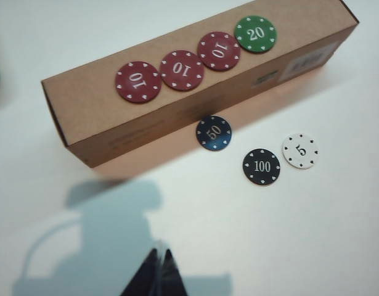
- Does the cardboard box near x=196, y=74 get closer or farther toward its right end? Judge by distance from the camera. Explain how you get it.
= Ends: right x=354, y=7; left x=58, y=132
Axis, left to right (right, down, forward): [0.89, -0.42, 0.18]
Result: farther
